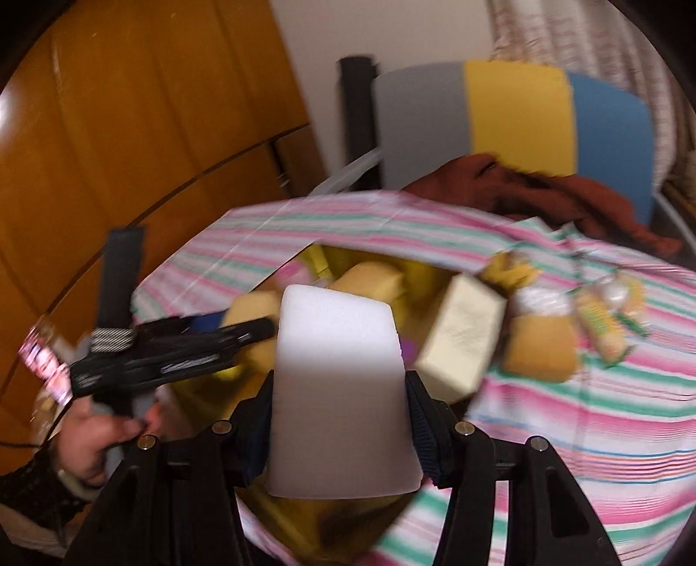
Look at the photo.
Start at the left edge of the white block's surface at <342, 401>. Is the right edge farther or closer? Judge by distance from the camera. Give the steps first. Normal (right, down, forward): (0.28, -0.65, -0.71)
Result: Farther.
